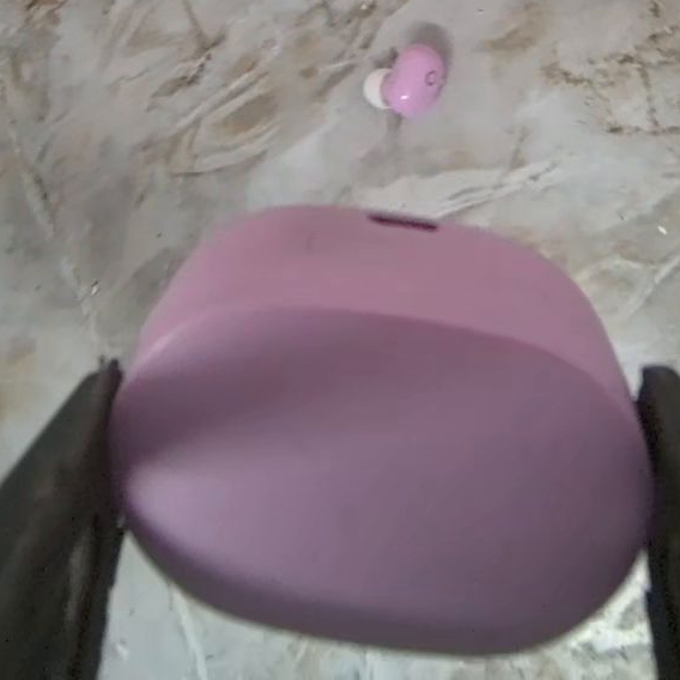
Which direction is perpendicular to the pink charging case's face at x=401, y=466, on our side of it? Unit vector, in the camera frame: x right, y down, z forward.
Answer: [-0.08, 0.54, -0.84]
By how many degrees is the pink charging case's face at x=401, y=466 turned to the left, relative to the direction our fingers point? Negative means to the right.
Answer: 3
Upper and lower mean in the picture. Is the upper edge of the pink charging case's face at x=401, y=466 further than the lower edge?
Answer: No.
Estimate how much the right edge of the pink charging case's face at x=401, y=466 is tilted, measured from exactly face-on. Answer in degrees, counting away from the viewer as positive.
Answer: -1
